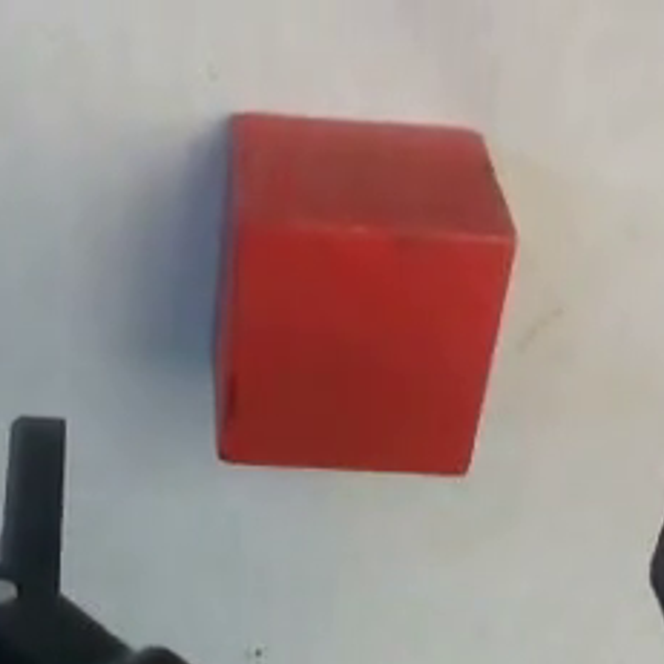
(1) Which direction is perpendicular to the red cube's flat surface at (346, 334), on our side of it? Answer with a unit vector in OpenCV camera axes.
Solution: [0.05, 0.48, -0.87]
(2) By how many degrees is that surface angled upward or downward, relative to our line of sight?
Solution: down by 29°
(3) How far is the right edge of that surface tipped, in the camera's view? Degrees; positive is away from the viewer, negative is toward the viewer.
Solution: 4
